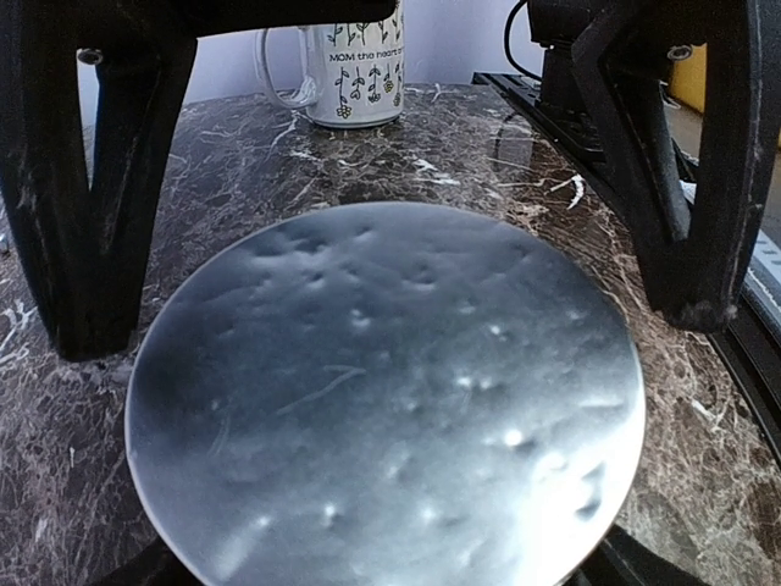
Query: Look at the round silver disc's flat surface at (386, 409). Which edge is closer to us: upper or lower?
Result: Lower.
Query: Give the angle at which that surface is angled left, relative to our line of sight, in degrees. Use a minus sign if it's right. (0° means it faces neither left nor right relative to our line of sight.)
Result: 2
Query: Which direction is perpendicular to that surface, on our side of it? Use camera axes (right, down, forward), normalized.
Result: [-0.02, -0.68, -0.74]
